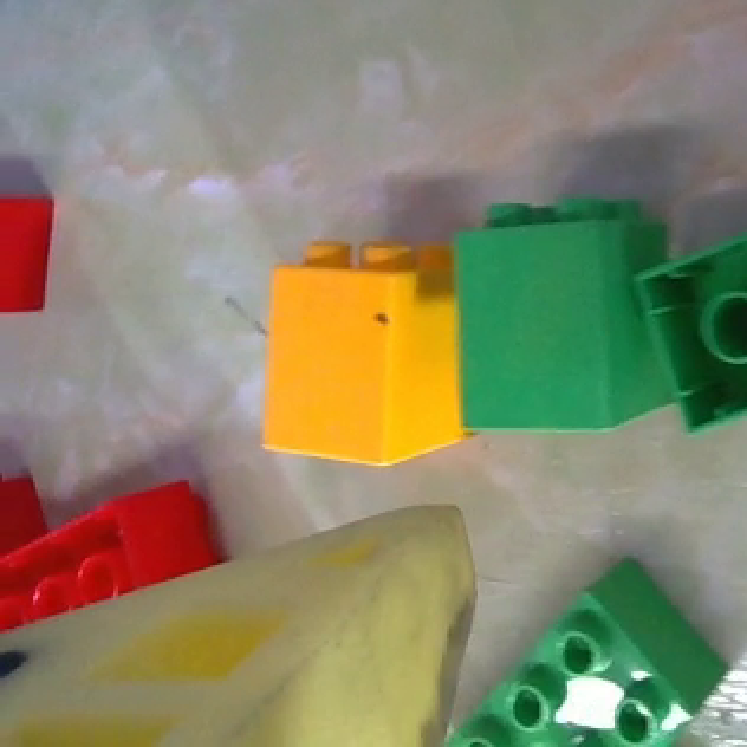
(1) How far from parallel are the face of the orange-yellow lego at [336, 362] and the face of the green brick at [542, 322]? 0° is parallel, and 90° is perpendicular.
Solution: 1 degree.
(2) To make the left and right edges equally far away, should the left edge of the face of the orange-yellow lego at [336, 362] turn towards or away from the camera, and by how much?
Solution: Turn it 42 degrees towards the camera.
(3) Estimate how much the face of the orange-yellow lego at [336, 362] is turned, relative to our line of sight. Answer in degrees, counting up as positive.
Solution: -8
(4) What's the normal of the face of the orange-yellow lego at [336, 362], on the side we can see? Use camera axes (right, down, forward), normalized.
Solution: x=-0.64, y=0.11, z=-0.76
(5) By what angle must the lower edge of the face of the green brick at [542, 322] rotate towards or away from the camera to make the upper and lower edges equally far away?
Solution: Turn it 5 degrees towards the camera.
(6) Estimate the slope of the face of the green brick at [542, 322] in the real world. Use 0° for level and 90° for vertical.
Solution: 1 degree.
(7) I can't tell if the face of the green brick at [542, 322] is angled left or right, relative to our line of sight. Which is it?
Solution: Left.
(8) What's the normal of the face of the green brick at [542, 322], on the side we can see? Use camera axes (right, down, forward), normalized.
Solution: x=-0.65, y=0.11, z=-0.76
